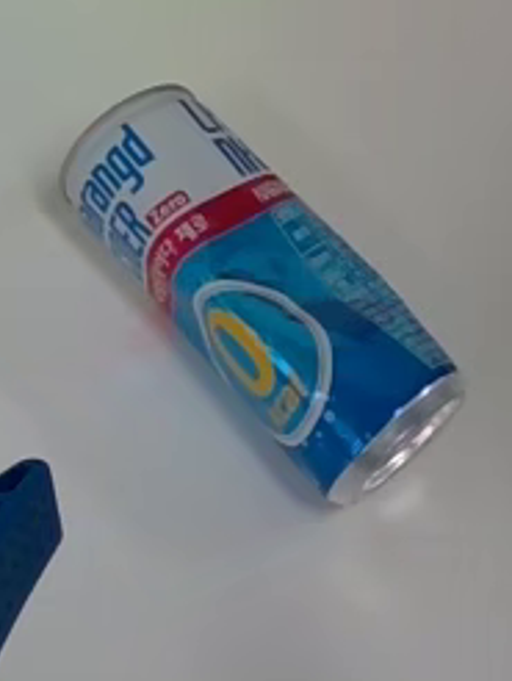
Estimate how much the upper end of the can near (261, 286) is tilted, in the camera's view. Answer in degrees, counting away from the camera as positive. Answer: 19
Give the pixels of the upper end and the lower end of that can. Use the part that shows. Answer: (102, 116) and (416, 453)
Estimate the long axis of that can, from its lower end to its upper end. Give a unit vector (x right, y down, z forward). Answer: (-0.65, -0.71, 0.28)
